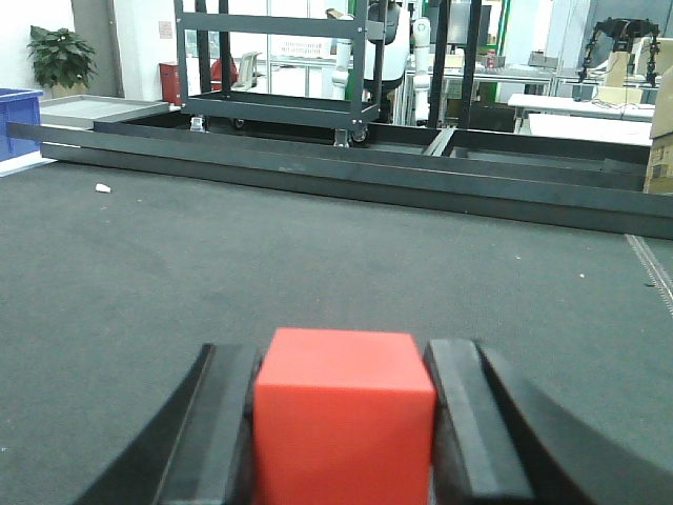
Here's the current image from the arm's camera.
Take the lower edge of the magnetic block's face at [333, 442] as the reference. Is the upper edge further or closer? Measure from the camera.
closer
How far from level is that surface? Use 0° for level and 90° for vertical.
78 deg
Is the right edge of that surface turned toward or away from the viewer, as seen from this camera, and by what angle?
3 deg away
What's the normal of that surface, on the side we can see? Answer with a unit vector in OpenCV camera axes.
[0.05, 0.23, -0.97]
